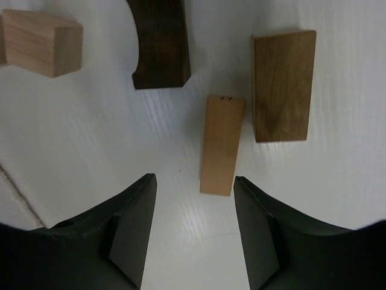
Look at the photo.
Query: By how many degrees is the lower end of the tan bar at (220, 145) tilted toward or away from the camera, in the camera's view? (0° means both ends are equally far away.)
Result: away by 26 degrees
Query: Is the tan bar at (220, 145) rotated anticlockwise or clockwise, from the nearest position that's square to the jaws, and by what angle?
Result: clockwise by 6 degrees
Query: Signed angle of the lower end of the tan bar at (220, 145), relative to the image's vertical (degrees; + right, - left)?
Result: -8
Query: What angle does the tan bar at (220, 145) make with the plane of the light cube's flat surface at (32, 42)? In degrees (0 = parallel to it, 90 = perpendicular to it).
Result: 3 degrees
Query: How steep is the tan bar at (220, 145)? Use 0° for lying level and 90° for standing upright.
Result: 2 degrees
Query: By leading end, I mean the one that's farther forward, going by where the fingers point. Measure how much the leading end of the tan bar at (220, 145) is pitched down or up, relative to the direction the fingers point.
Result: up by 68 degrees
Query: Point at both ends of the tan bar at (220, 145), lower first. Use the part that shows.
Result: (213, 194) and (228, 95)
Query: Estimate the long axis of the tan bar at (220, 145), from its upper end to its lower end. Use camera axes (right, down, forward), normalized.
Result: [-0.08, 0.90, 0.44]
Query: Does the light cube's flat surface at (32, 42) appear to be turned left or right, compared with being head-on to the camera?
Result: left
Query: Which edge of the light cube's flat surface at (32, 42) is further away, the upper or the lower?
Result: lower
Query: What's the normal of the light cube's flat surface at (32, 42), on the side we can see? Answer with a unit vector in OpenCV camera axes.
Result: [-0.08, 0.47, -0.88]
